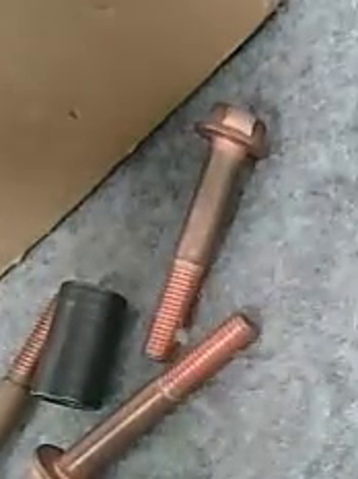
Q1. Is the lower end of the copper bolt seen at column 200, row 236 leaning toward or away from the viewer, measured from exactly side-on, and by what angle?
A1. toward the viewer by 7 deg

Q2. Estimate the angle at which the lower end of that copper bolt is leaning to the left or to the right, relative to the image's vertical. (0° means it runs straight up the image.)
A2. to the left by 20 deg

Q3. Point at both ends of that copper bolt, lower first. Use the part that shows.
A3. column 156, row 360 and column 245, row 110

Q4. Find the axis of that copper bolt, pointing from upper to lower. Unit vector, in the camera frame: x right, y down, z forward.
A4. (-0.34, 0.93, -0.11)

